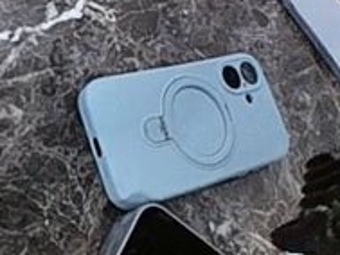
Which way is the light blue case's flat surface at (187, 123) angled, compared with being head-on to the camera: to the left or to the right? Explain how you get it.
Normal (right, down, forward): (0.56, -0.37, -0.74)
Result: Right.
